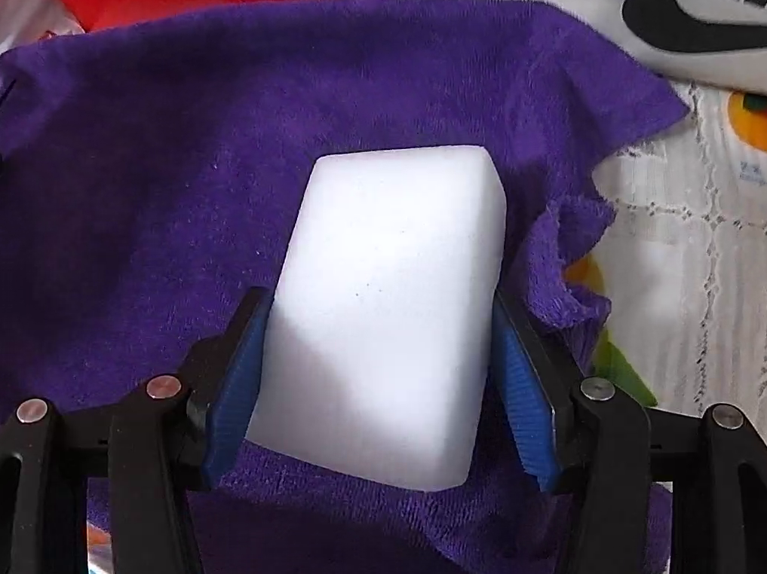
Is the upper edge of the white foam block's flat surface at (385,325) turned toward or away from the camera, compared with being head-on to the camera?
away from the camera
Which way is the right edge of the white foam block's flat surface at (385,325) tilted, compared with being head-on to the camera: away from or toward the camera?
toward the camera
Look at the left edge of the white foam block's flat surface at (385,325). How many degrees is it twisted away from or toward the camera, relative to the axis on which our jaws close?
18° away from the camera
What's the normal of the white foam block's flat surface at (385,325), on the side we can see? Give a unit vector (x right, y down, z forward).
(-0.30, -0.29, -0.91)
